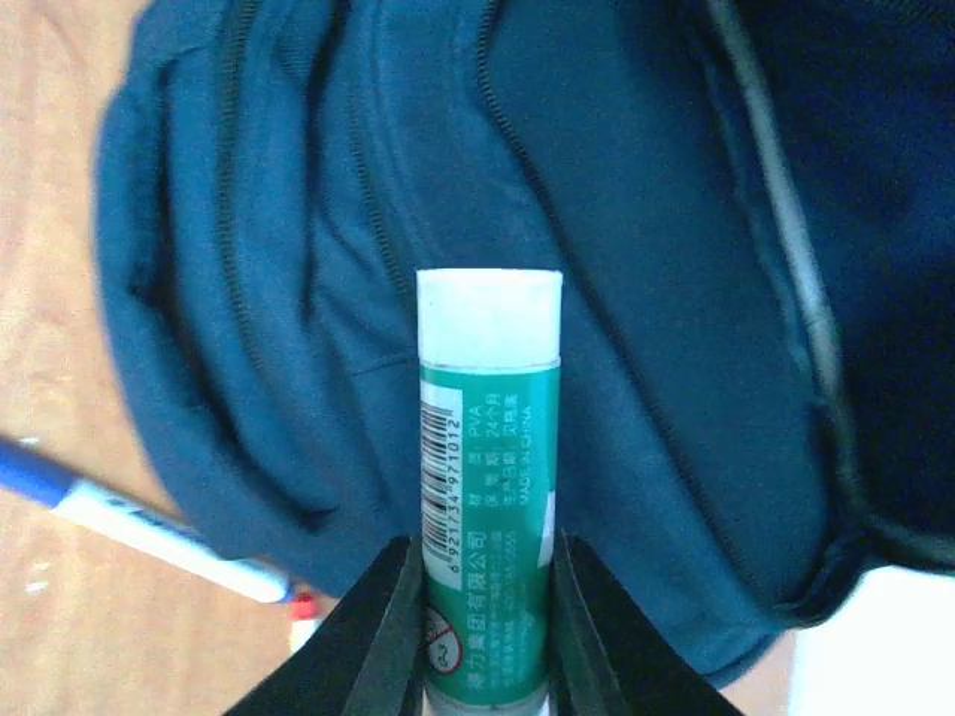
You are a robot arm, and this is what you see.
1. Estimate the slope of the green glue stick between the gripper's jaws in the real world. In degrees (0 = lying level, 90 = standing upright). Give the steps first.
Ends: upper (x=488, y=270); lower (x=490, y=715)
Axis, lower to upper (right, down, forward): (-0.01, -0.99, -0.15)
Up: (0.56, 0.10, -0.82)
Result: 1 degree
